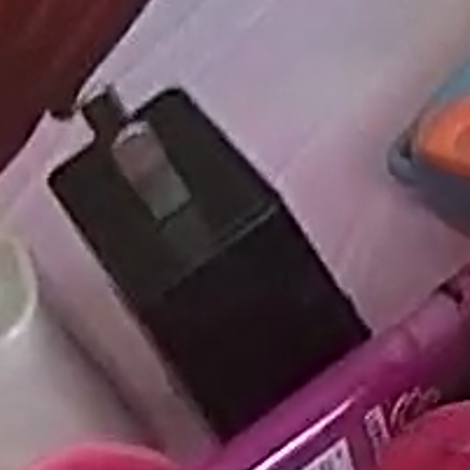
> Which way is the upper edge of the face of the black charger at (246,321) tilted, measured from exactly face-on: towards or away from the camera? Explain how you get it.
Normal (right, down, forward): [0.41, 0.50, -0.76]
Result: Towards
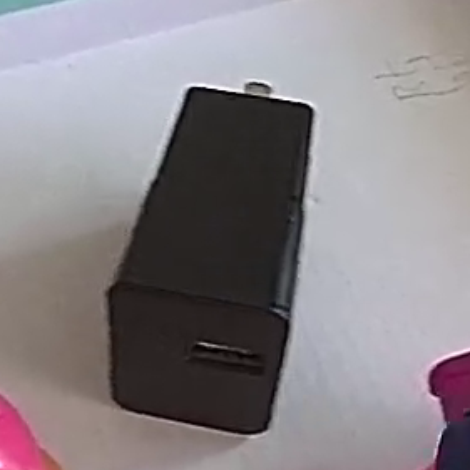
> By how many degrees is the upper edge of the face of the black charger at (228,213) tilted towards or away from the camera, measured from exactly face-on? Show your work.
Normal (right, down, forward): [0.06, -0.63, -0.77]
Result: Away by 41°
